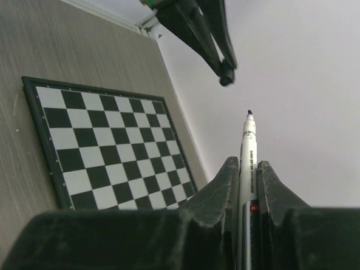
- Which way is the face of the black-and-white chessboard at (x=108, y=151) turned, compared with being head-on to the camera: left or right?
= right
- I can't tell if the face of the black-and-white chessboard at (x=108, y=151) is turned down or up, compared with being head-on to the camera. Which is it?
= up
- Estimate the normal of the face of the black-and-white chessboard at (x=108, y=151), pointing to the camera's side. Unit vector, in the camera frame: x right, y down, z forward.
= (0.73, -0.39, -0.56)
